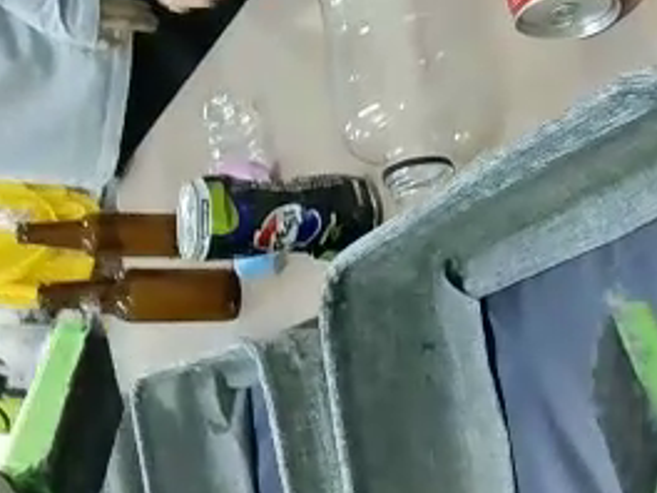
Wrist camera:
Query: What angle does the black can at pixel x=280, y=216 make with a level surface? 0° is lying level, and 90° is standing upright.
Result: 84 degrees
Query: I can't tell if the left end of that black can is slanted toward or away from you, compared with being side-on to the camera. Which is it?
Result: toward me
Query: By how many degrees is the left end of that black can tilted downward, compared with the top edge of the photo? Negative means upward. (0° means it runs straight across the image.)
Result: 4
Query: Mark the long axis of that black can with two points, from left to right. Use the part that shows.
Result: x=178, y=222 and x=382, y=209
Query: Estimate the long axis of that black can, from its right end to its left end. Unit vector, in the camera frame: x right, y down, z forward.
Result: (-0.92, 0.08, -0.39)
